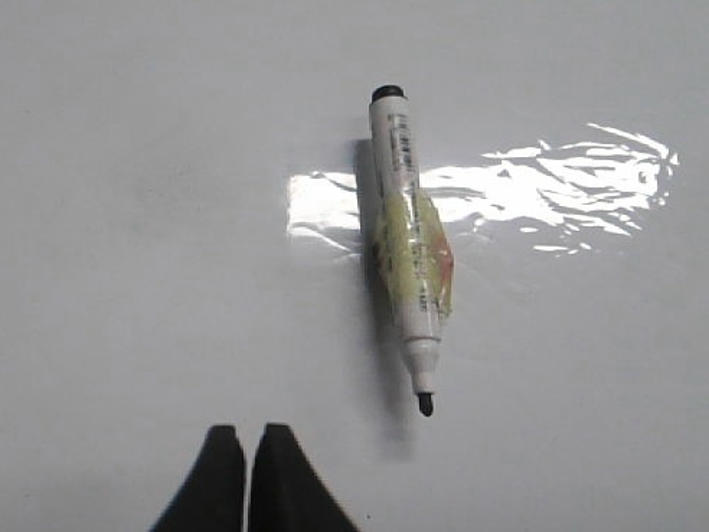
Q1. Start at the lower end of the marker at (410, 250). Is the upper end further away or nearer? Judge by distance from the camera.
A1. Further away

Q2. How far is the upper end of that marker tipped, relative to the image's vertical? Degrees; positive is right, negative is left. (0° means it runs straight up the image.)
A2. -9

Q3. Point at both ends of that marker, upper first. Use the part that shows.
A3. (386, 85) and (435, 414)

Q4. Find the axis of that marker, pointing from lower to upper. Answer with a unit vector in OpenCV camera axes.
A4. x=-0.11, y=-0.93, z=0.35

